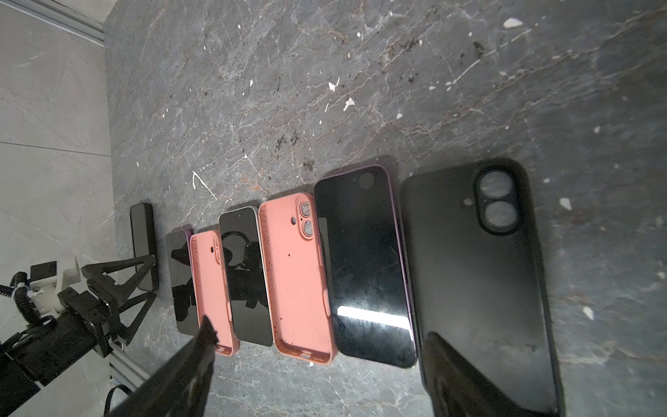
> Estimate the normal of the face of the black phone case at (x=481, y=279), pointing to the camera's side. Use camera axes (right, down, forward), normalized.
x=-0.51, y=0.03, z=-0.86
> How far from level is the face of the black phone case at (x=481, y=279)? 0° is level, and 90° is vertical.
1 degree
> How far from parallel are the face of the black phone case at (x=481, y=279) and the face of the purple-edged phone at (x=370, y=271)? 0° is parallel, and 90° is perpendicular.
1 degree
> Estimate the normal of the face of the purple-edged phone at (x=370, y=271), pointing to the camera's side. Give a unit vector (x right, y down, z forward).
x=-0.52, y=0.05, z=-0.85
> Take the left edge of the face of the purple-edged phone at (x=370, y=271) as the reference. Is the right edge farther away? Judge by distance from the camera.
no
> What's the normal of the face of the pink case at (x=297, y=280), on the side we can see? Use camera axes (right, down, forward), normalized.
x=-0.48, y=0.03, z=-0.88
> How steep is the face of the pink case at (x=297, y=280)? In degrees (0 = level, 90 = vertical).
1 degree
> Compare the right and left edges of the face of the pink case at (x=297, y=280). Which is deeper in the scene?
left
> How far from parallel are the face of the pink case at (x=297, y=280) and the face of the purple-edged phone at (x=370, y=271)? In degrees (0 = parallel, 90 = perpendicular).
3 degrees
